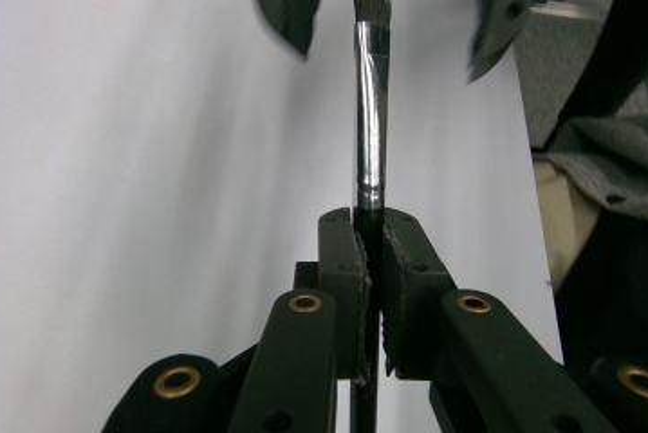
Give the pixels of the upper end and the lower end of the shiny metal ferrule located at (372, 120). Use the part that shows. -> (377, 22) and (368, 208)
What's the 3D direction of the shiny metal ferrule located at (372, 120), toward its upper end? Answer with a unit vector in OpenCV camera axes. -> [0.03, -0.98, -0.18]
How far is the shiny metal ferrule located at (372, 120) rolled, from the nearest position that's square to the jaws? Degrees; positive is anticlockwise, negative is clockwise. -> -1
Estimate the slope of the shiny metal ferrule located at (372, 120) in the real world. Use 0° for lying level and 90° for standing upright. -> 33°.
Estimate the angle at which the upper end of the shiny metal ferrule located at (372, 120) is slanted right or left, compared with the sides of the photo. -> 3° right.
